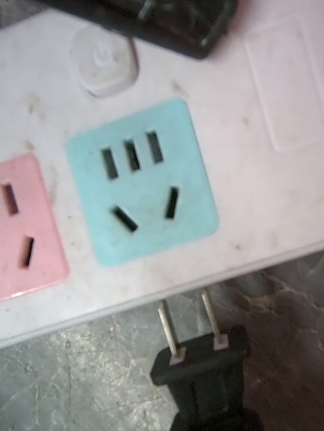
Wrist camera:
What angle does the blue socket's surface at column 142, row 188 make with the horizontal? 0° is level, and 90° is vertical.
0°
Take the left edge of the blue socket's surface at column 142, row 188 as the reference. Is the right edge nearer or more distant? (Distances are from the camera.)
nearer
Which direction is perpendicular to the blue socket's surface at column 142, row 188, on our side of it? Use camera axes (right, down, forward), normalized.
(-0.25, -0.07, -0.97)
